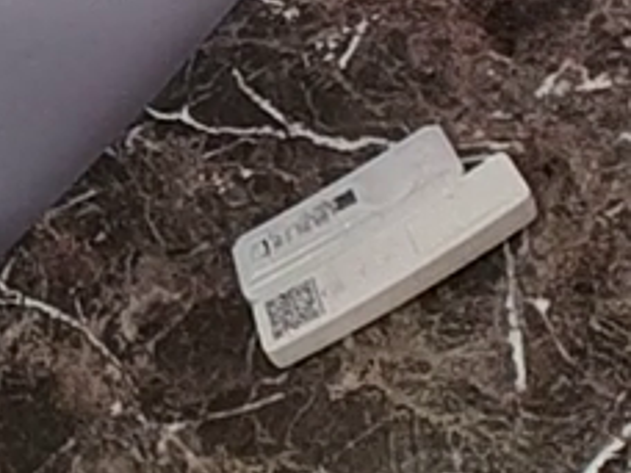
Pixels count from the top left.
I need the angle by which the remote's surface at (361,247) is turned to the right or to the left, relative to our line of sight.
24° to the left
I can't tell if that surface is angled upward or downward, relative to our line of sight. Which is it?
upward
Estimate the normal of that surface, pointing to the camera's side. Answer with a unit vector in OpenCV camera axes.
x=-0.38, y=-0.55, z=-0.75
